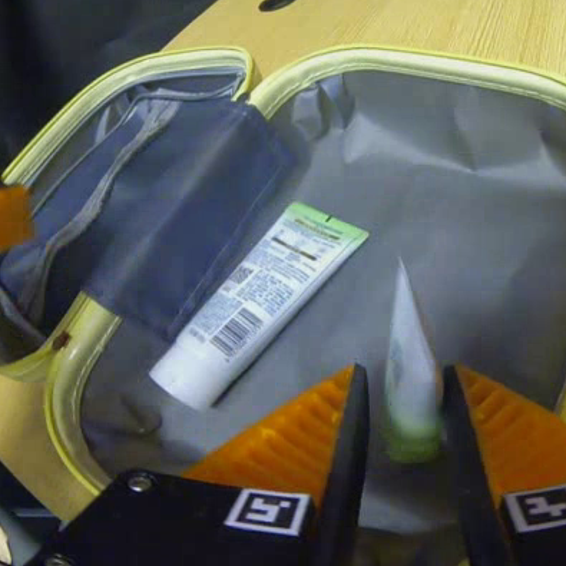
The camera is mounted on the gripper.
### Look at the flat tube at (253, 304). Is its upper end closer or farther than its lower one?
farther

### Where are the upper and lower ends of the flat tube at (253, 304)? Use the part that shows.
(335, 210) and (174, 398)

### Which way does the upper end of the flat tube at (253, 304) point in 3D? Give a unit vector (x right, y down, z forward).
[0.59, -0.78, 0.21]

